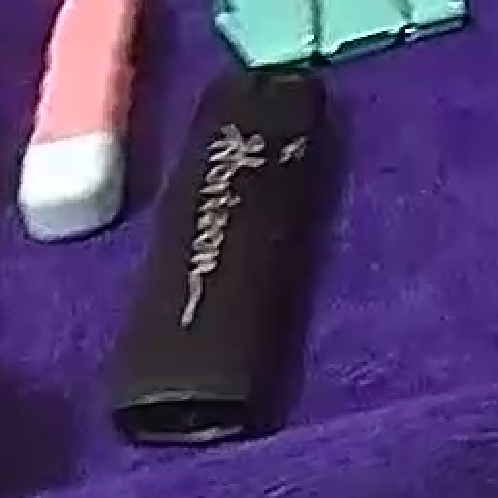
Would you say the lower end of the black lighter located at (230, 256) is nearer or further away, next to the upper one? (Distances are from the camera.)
Nearer
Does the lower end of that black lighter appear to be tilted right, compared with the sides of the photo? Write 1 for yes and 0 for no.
0
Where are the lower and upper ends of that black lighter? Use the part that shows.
(186, 451) and (283, 63)
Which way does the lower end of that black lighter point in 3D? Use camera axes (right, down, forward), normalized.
[-0.14, 0.67, -0.73]
